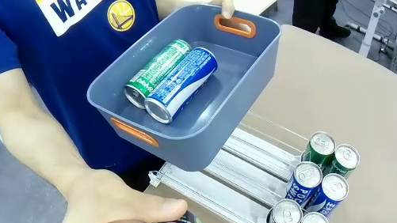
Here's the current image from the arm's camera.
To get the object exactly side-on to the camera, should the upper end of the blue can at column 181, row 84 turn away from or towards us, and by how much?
Turn it towards us by 31 deg.
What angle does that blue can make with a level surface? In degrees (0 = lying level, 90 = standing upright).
3 deg.
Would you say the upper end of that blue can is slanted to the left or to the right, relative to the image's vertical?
To the right.
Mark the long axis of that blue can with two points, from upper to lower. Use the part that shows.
column 210, row 51 and column 154, row 118
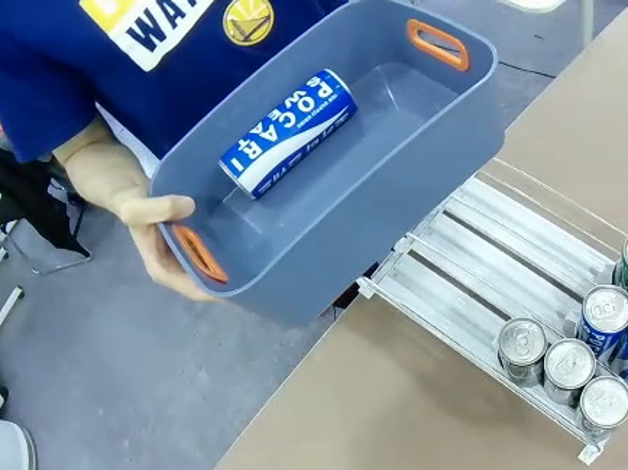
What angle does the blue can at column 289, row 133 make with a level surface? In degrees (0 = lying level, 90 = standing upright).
1 deg.
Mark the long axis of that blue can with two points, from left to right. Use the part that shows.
column 235, row 182 and column 345, row 86
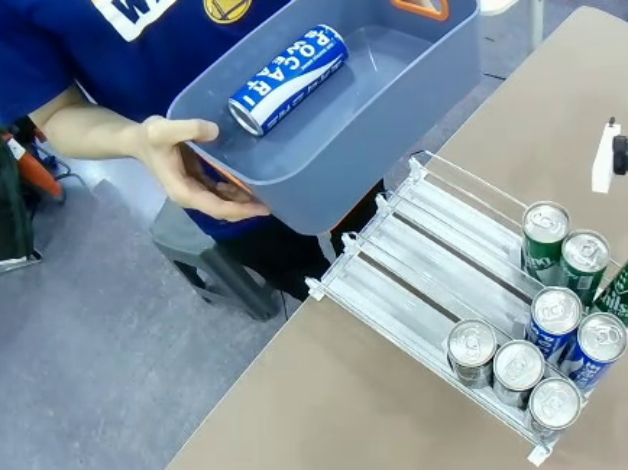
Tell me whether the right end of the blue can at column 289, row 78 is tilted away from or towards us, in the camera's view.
Away from us.
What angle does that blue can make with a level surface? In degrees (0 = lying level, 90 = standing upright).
1 deg.
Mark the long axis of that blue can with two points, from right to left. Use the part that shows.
column 341, row 36 and column 239, row 123
